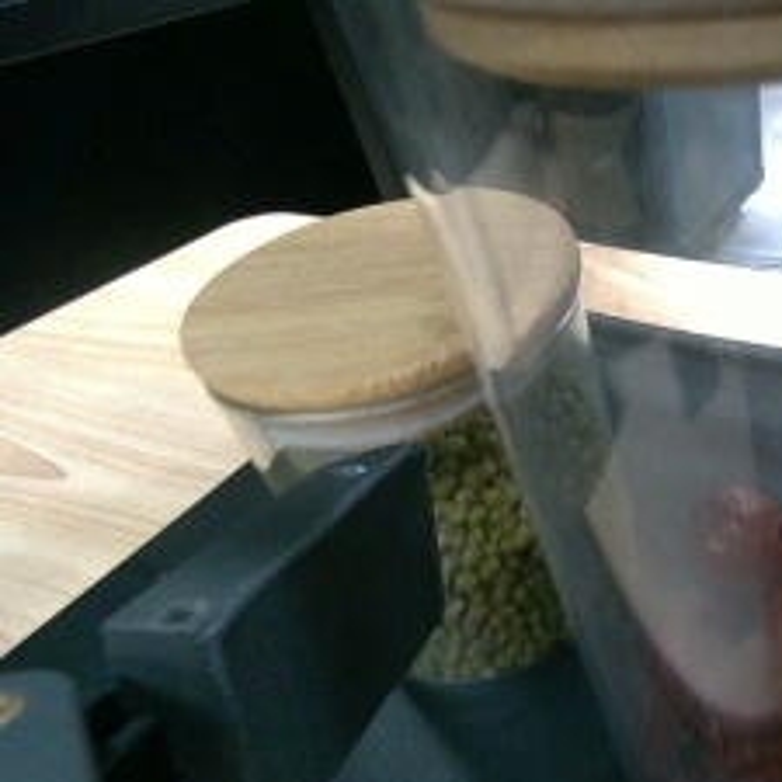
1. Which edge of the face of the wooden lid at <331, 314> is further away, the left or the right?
The left edge
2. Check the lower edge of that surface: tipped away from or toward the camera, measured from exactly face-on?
Toward the camera
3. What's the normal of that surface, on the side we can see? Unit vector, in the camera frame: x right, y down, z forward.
(-0.32, -0.77, -0.55)
